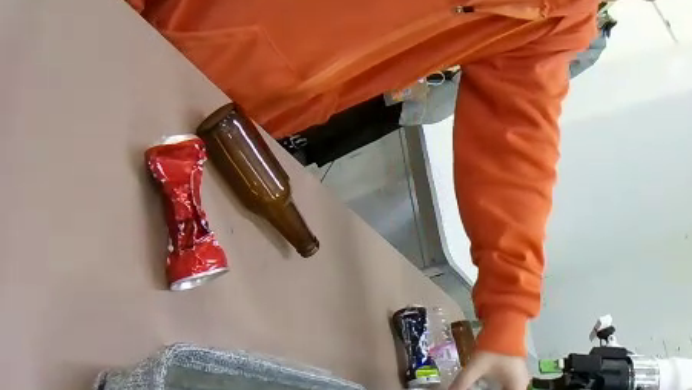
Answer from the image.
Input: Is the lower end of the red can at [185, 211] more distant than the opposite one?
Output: no
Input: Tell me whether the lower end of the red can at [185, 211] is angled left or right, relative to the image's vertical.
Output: right
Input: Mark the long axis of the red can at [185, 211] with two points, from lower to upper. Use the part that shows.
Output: [200, 286] and [174, 135]
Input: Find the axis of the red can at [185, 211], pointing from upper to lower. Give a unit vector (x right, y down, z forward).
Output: x=0.25, y=0.91, z=-0.33
